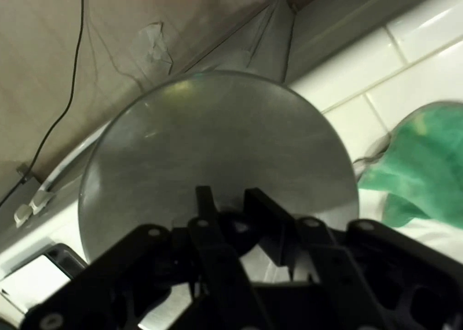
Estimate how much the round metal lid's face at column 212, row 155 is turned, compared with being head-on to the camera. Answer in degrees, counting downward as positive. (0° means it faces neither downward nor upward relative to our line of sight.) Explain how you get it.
Normal (right, down, forward): [0.18, 0.08, -0.98]
Result: 3

